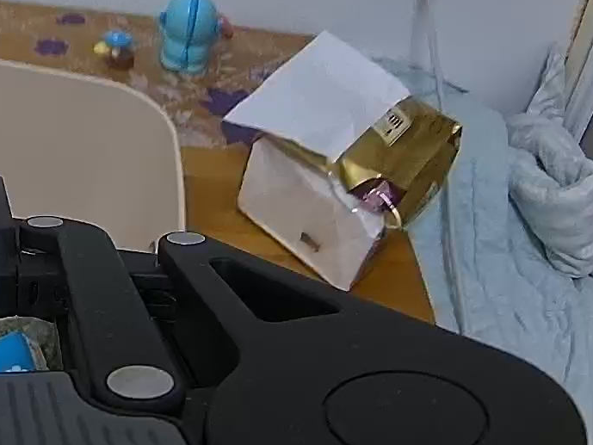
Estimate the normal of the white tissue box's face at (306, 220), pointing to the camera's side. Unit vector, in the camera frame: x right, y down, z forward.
[-0.54, 0.37, -0.75]

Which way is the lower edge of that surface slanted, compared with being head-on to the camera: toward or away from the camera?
away from the camera

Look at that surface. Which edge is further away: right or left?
the left edge

